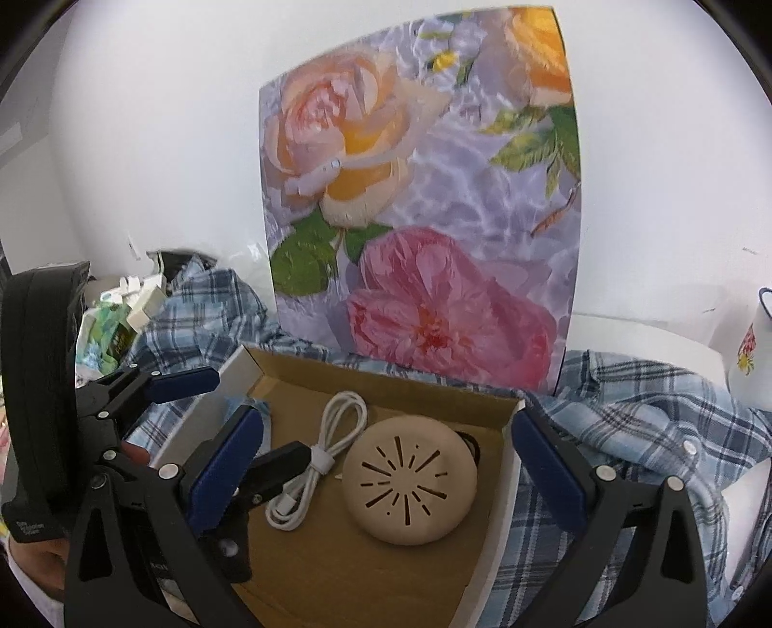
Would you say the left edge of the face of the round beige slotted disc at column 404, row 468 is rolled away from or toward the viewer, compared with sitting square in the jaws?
Away from the viewer
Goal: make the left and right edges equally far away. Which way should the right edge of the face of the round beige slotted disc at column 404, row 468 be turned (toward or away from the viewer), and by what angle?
Turn it away from the viewer by 15°
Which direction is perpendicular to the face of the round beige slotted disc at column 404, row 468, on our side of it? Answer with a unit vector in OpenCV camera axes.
[-0.32, -0.52, -0.79]
